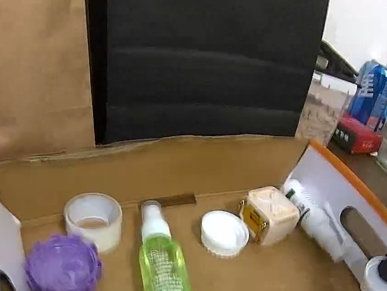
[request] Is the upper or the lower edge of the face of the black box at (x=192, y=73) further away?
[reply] lower
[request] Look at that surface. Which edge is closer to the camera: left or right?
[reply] left
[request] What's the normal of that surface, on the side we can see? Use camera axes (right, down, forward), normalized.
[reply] (0.39, 0.46, -0.80)
